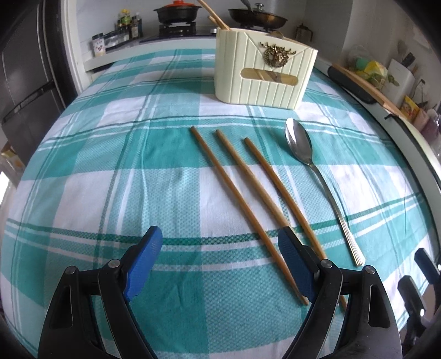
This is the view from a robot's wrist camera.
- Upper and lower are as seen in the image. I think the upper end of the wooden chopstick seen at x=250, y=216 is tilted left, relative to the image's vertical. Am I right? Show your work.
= Ends: upper x=191, y=126; lower x=306, y=305
Result: yes
